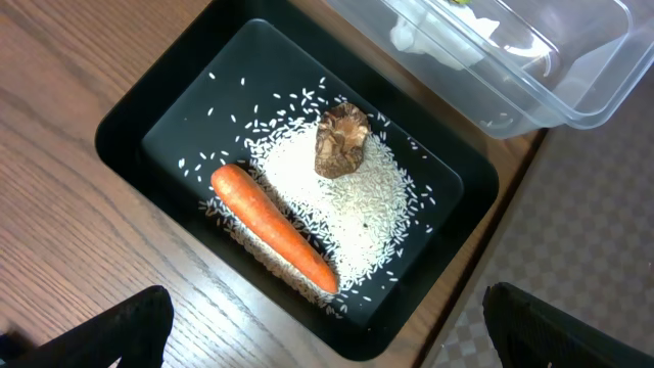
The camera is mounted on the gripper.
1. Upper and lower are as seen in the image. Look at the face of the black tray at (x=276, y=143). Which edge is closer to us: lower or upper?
Lower
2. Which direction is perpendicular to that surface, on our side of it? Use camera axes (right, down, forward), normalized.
[0.04, -0.09, -1.00]
